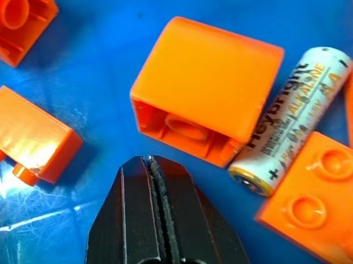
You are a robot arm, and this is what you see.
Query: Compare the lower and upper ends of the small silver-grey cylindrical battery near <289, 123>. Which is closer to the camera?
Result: the lower end
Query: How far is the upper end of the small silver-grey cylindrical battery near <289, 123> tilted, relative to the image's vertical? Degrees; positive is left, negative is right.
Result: -32
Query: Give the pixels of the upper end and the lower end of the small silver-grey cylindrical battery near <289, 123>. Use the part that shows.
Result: <336, 49> and <248, 188>
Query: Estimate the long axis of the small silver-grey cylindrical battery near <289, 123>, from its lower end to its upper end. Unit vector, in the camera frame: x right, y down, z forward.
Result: [0.54, -0.77, 0.34]
